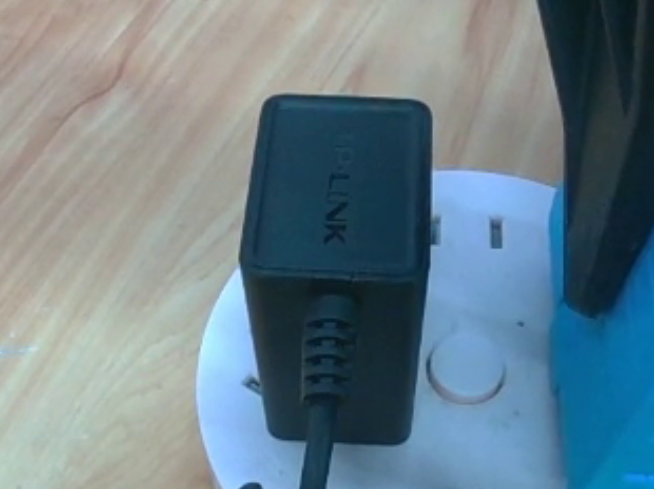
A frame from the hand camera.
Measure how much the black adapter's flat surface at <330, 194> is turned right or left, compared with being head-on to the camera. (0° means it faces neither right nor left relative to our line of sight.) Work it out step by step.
Normal (right, down, forward): (-0.06, -0.60, -0.80)
Result: 4 degrees left
